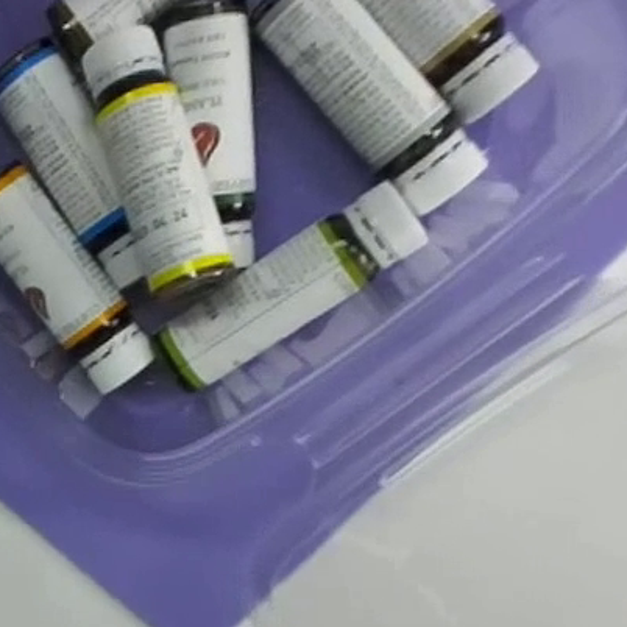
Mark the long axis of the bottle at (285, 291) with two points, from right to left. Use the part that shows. (411, 208) and (171, 366)
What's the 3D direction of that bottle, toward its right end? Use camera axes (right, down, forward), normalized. (0.83, -0.55, -0.06)
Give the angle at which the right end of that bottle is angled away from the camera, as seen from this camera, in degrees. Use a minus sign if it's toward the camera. -4
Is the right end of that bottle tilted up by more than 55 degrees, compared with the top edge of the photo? No.
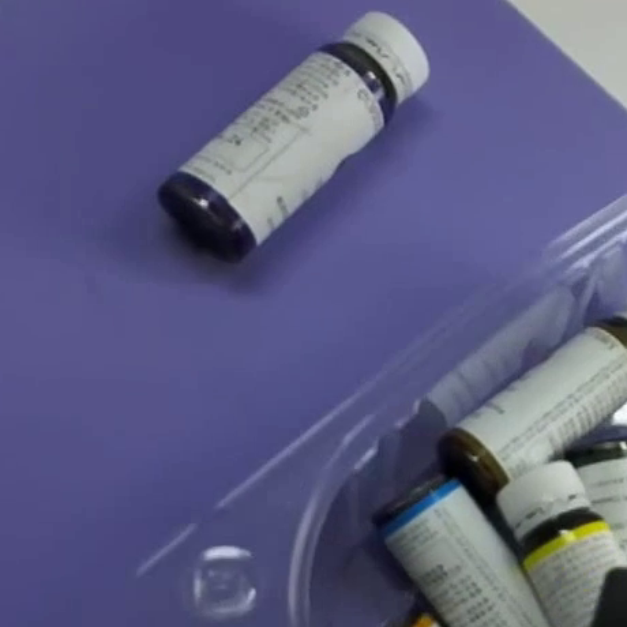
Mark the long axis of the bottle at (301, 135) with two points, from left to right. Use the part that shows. (188, 237) and (412, 34)
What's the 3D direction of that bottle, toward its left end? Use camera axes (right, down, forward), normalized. (-0.64, 0.70, -0.32)
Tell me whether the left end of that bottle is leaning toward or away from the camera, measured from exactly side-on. Toward.
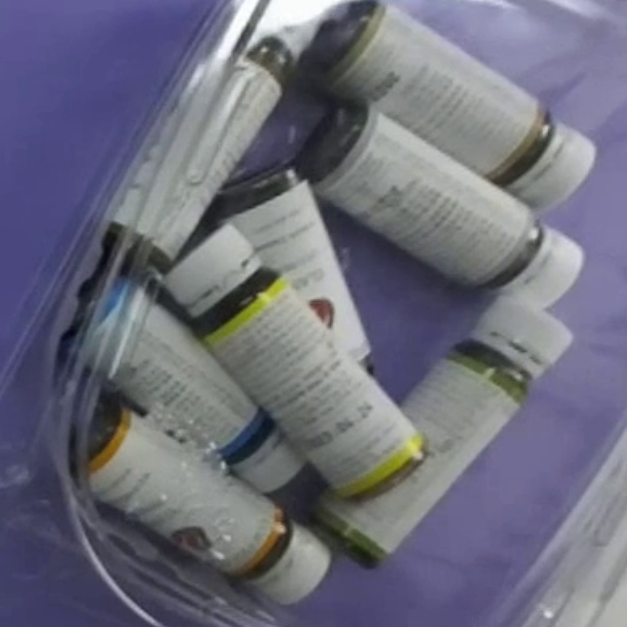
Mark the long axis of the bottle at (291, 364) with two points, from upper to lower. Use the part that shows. (192, 249) and (393, 483)
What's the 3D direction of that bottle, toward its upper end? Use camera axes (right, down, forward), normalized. (-0.63, -0.78, -0.08)
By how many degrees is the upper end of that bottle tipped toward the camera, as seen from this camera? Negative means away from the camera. 6
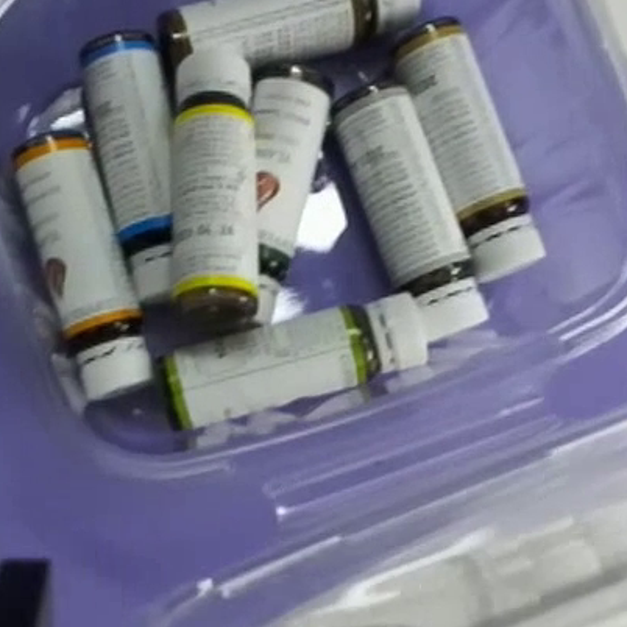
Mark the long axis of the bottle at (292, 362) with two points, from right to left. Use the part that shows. (425, 325) and (163, 397)
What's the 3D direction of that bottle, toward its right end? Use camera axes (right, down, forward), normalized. (0.96, -0.26, 0.08)
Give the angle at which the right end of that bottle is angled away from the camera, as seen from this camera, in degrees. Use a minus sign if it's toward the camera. 3
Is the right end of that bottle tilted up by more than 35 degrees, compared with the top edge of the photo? No.
